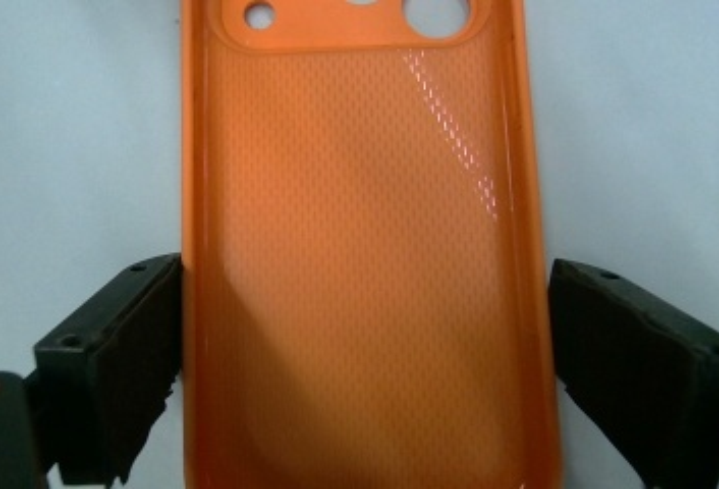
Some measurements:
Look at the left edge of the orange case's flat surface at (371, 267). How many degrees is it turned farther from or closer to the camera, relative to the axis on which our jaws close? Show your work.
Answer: Normal (right, down, forward): [0.06, -0.14, -0.99]
Line between the fingertips: [1.00, 0.01, 0.09]
Result: farther from the camera by 2 degrees
